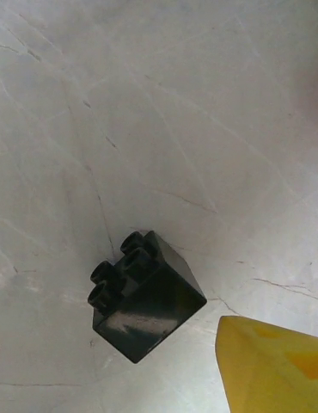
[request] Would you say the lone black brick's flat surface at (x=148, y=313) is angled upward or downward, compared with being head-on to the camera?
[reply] down
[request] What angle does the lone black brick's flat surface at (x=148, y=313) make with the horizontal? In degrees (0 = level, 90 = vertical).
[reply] 4°
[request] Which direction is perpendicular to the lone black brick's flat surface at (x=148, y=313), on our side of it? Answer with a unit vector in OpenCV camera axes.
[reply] [0.11, 0.19, -0.98]
